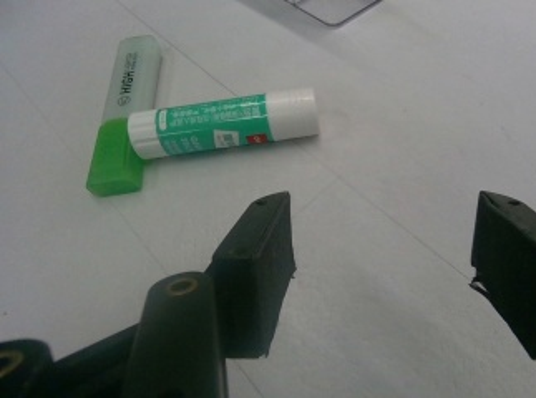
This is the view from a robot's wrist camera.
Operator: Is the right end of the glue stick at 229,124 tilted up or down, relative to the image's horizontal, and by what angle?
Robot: Up by 10°.
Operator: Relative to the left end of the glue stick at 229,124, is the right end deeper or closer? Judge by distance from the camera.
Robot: Closer.
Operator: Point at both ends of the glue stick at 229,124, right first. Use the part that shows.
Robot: 316,109 and 130,141
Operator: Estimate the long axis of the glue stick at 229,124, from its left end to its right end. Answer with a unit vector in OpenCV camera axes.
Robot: x=0.97, y=-0.18, z=-0.16
